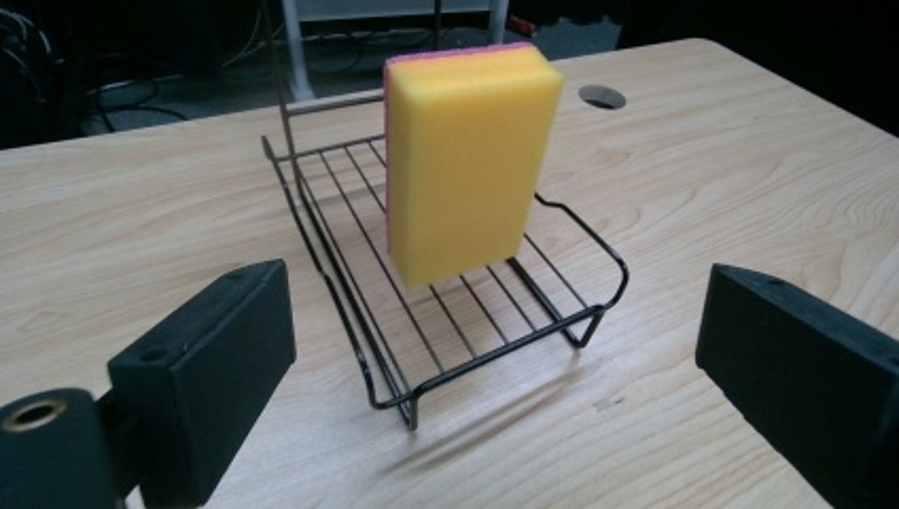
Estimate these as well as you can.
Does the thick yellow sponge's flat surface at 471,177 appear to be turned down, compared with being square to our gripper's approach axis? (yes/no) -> yes
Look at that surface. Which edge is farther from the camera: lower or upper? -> the lower edge
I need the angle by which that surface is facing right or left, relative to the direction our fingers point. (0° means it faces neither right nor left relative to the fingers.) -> 24° right
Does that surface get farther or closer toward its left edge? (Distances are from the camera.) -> closer
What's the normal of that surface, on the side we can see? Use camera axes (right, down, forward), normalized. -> (0.36, 0.68, -0.64)
